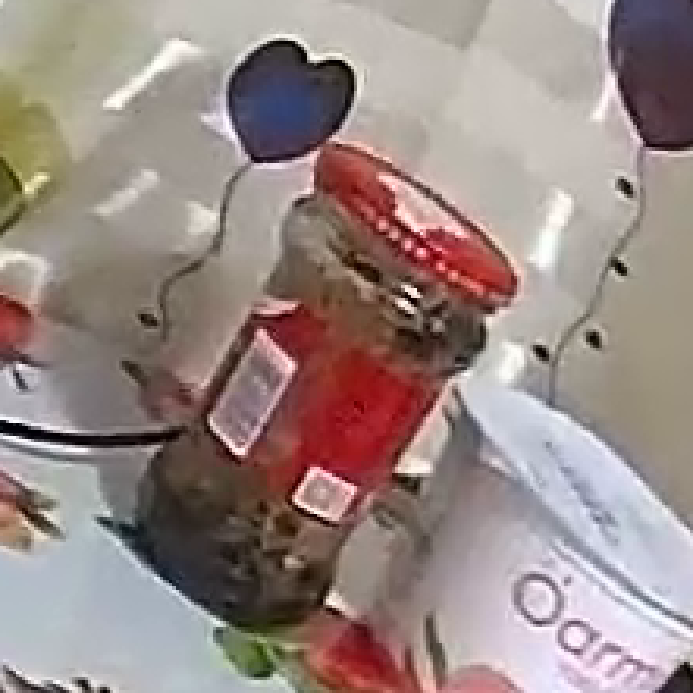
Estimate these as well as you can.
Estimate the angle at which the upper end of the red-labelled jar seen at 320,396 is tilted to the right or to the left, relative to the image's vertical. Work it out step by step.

Ends: upper 427,183; lower 205,606
Result: 28° to the right

